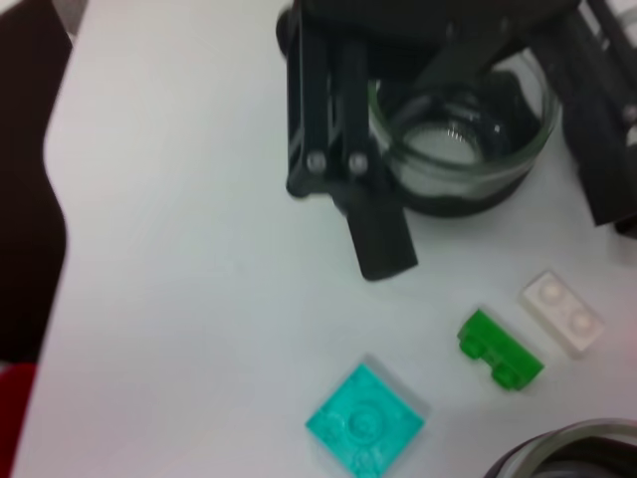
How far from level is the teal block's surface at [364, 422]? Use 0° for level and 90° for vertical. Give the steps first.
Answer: Normal (right, down, forward): (-0.01, -0.40, -0.92)
Up: (-0.01, -0.44, -0.90)
Result: 2°
